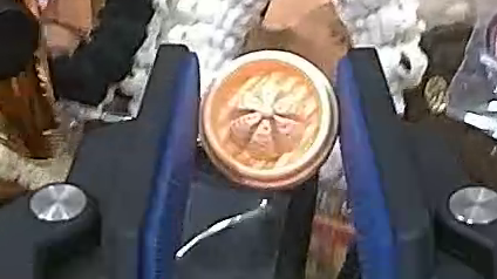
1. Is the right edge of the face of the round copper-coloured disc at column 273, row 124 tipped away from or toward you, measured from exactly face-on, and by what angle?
6° toward me
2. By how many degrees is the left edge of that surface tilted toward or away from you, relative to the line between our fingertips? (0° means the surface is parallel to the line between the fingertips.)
7° away from me
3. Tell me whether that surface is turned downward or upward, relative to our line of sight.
Upward
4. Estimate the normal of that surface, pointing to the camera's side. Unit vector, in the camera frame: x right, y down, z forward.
(-0.13, -0.13, -0.98)
